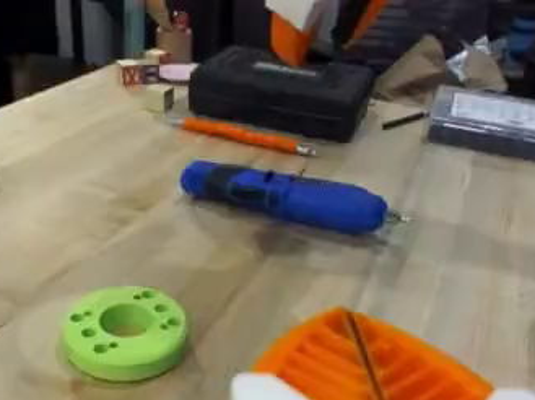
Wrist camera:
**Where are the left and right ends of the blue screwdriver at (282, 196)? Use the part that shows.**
(181, 173) and (386, 219)

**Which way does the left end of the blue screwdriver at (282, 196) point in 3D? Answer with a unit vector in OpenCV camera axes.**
(-0.94, -0.22, 0.26)

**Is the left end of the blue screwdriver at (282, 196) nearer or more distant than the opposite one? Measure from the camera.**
more distant

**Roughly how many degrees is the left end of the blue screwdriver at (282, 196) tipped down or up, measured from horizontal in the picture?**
13° up

